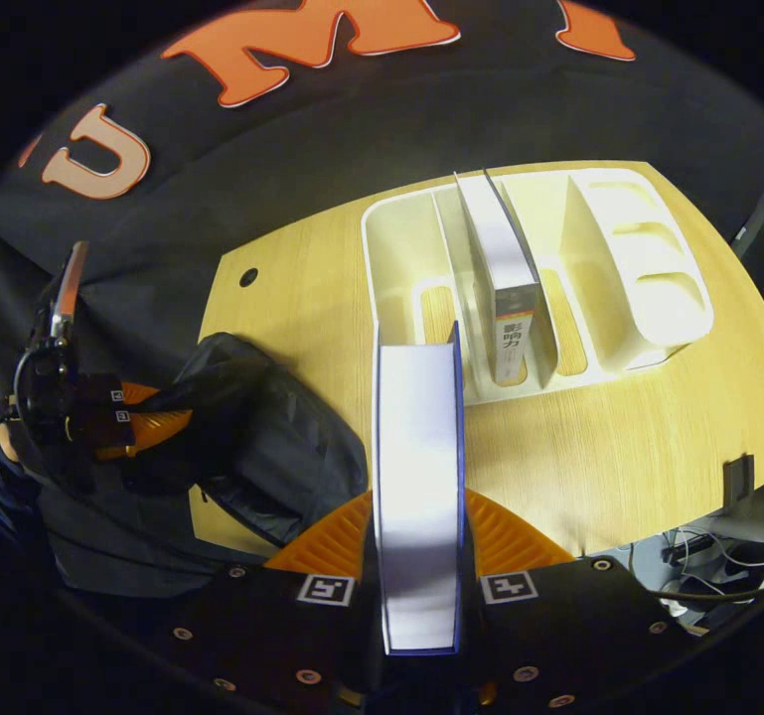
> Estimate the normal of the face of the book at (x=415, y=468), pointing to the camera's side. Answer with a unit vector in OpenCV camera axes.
x=-0.03, y=-0.33, z=-0.94
